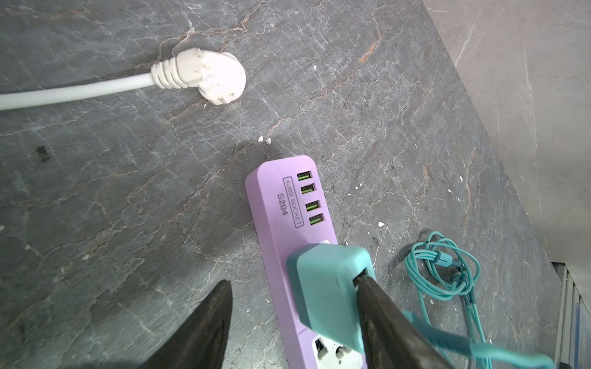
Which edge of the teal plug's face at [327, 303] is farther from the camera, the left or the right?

The left edge.

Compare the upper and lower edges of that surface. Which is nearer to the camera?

The upper edge.

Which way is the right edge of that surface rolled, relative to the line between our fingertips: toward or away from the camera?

Toward the camera.

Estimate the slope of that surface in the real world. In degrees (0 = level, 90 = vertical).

81°.

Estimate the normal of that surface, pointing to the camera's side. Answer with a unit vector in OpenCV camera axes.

x=-0.75, y=0.19, z=-0.63

